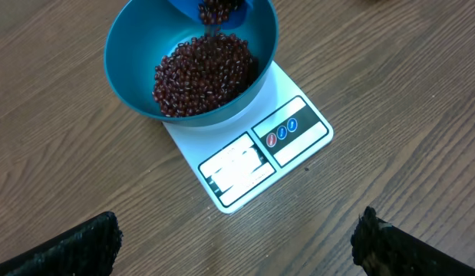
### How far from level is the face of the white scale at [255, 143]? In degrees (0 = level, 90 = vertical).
4 degrees

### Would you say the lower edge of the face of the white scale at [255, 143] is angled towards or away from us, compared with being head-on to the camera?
towards

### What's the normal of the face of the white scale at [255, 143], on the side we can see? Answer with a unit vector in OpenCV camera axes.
[-0.11, -0.26, -0.96]

